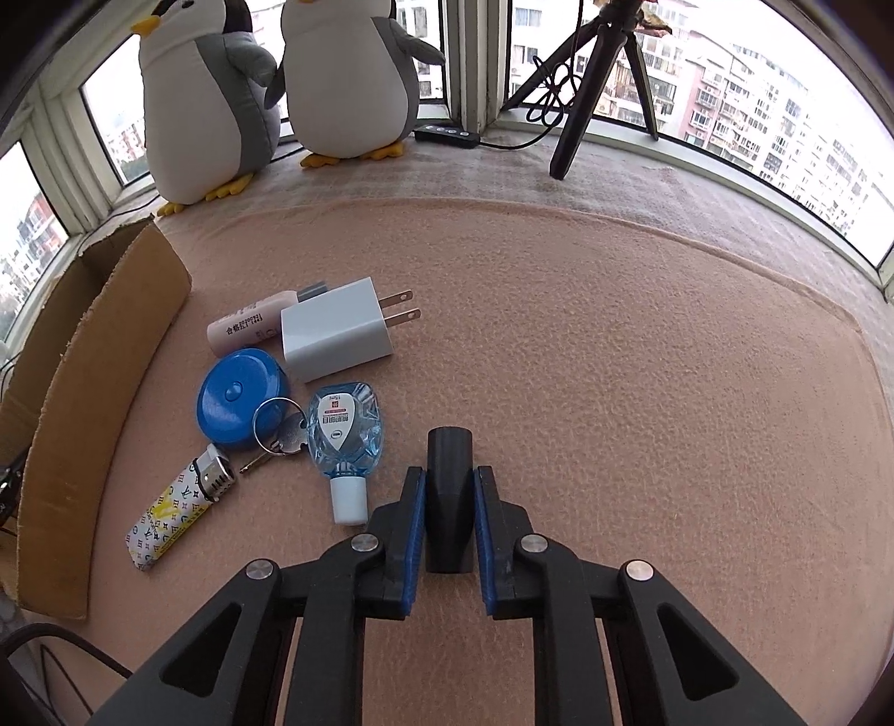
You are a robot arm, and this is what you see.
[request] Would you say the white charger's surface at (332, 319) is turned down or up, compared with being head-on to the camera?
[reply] Up.
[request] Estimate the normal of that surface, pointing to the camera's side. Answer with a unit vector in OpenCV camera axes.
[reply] x=-0.04, y=-0.51, z=-0.86
